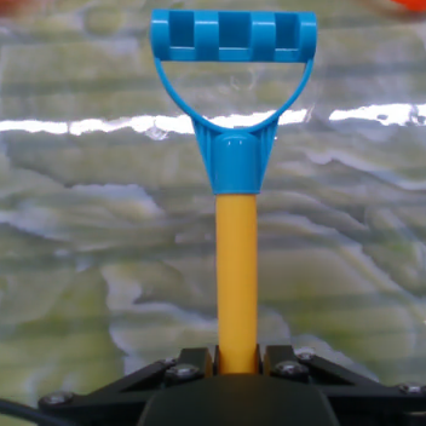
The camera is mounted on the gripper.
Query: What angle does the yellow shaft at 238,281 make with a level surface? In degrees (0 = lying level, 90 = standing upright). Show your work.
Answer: Ends: lower 238,372; upper 237,195
Axis, upper to lower (right, down, forward): x=0.01, y=1.00, z=-0.05
Up: x=-0.03, y=-0.29, z=-0.96
Result: 14 deg.
